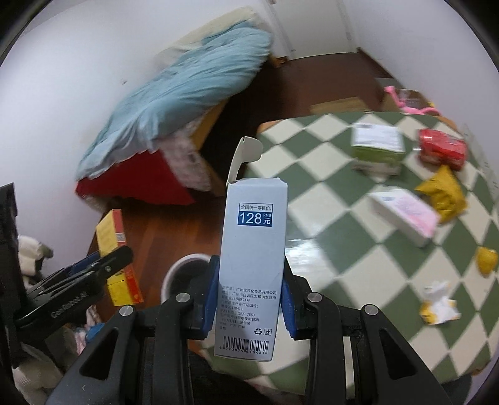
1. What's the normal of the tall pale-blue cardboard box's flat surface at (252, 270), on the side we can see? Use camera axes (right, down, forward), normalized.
[-0.16, -0.31, -0.94]
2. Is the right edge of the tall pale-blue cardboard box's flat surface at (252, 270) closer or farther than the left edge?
closer
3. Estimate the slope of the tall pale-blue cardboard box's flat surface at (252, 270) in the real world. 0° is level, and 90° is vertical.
21 deg
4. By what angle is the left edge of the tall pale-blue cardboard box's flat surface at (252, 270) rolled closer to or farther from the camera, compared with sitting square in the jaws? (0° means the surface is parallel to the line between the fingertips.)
9 deg farther
